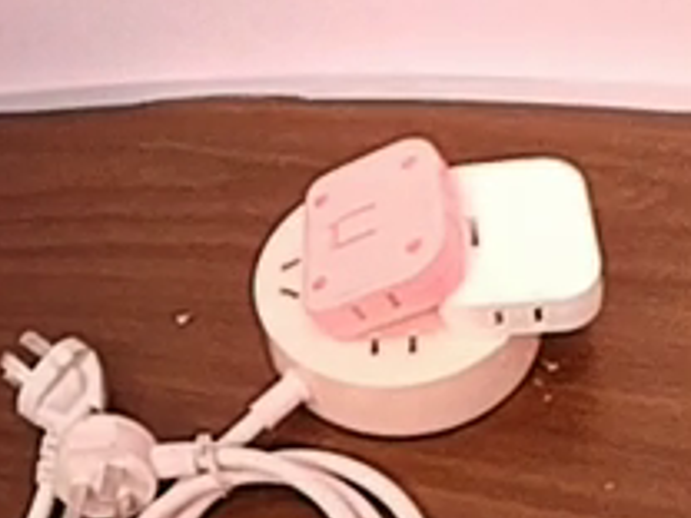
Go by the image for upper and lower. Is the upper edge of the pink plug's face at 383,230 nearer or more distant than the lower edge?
More distant.
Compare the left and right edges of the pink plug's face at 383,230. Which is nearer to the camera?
The right edge.
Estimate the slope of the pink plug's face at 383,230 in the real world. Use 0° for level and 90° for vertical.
22°.
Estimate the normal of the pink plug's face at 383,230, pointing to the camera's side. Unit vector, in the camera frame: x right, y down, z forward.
(-0.53, -0.58, -0.62)
